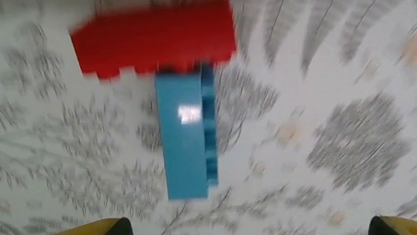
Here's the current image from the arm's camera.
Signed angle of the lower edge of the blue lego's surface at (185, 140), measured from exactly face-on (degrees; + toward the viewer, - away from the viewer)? -30
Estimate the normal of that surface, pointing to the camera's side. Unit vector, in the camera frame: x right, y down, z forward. [-0.06, 0.44, -0.90]
